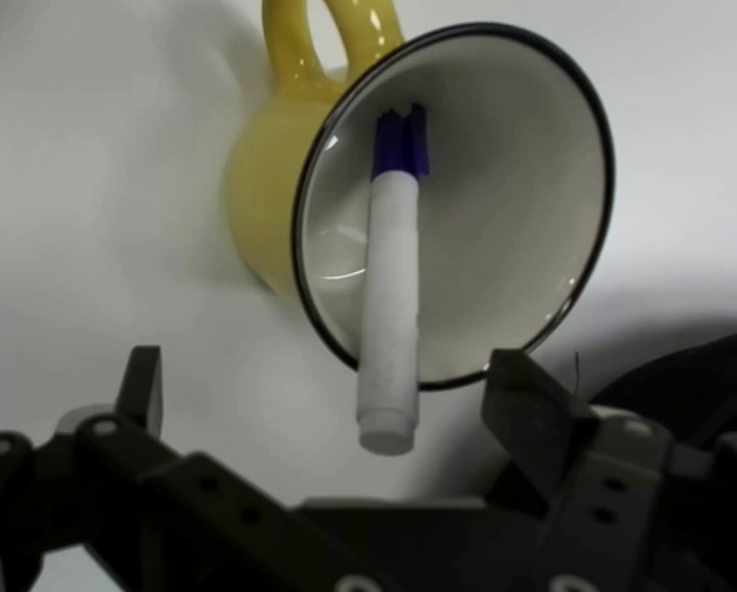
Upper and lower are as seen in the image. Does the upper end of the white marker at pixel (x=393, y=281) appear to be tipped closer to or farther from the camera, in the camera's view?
Farther
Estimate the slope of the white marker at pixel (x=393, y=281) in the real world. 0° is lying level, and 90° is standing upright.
44°
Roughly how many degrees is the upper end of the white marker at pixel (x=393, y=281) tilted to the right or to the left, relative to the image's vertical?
3° right
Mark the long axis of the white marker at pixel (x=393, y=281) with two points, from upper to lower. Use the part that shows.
(x=403, y=104) and (x=383, y=455)
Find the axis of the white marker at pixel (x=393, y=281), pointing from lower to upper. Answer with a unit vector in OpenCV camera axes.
[0.06, -0.79, 0.61]
